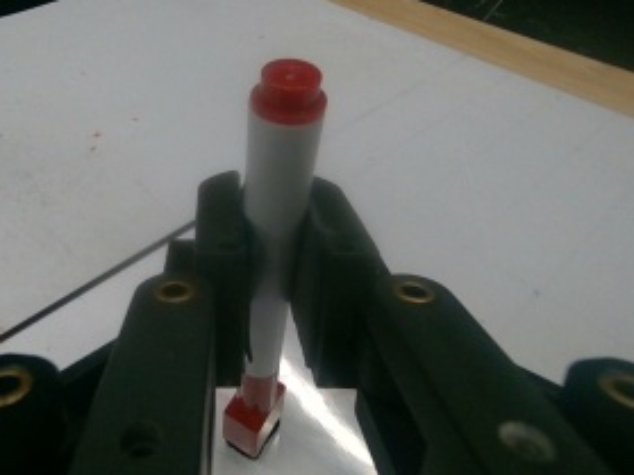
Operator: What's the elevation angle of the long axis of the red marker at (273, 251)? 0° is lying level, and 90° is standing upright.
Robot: 80 deg.
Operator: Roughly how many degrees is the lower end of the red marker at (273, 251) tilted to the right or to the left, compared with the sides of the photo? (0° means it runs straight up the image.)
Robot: 5 deg left.
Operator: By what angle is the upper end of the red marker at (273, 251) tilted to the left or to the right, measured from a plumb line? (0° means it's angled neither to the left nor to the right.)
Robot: 1 deg right.
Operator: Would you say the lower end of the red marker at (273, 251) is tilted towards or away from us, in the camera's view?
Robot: Away.
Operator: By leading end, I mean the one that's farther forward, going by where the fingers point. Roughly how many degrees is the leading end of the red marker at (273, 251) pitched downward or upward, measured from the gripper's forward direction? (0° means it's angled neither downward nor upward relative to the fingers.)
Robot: 74 deg down.
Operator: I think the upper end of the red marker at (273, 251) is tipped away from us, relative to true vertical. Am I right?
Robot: Yes.
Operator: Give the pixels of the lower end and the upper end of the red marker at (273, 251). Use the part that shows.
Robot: (256, 456) and (290, 59)
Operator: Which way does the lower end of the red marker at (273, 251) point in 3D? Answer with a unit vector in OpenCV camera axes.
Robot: (-0.12, 0.78, 0.61)
